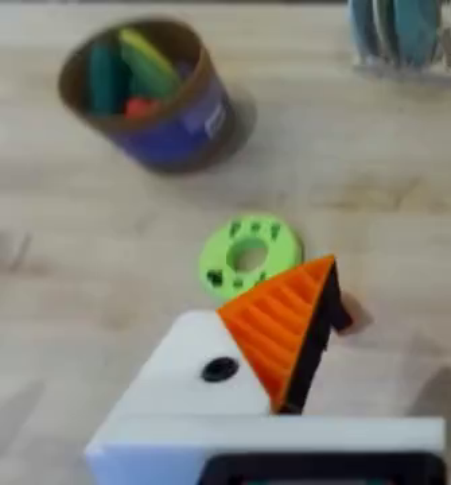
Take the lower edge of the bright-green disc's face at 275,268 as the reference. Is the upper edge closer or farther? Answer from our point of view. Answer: Farther.
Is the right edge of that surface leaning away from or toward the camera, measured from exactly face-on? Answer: Toward.
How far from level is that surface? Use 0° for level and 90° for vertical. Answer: 1 degree.
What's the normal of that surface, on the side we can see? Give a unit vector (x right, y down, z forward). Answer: [-0.40, -0.46, -0.79]
